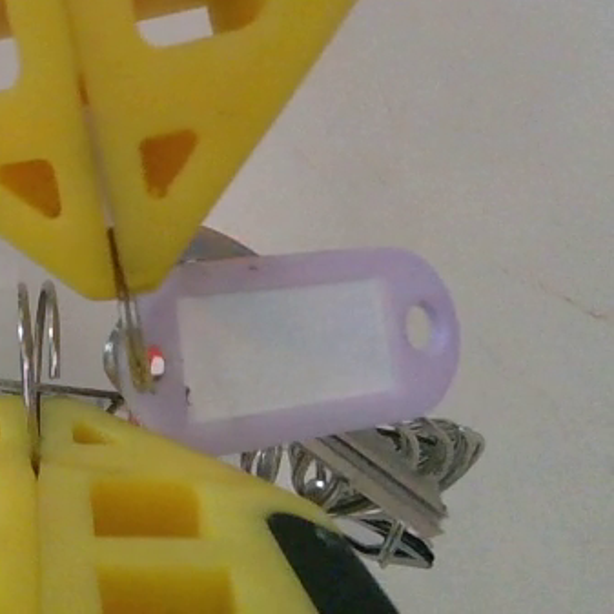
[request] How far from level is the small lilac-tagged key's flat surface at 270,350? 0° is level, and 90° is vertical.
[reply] 17°
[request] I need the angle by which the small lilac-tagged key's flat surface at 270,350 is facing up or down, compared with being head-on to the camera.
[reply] down by 5°
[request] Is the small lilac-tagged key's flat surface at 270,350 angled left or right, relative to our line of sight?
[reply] right
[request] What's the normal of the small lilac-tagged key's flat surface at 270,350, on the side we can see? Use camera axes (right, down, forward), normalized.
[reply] [0.42, 0.02, -0.91]
